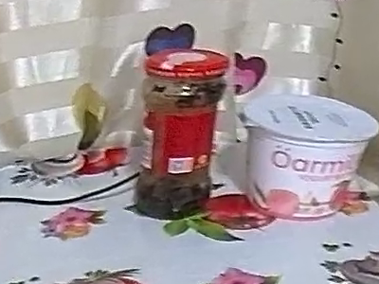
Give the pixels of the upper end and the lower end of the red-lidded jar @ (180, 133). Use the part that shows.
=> (192, 49) and (172, 218)
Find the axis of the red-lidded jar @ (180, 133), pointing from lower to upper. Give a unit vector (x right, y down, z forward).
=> x=0.06, y=-0.92, z=-0.39
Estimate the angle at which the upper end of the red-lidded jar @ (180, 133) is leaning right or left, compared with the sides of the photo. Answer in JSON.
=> {"direction": "right", "degrees": 7}
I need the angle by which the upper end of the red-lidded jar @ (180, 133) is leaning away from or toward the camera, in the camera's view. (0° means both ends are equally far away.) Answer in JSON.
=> {"direction": "toward", "degrees": 23}
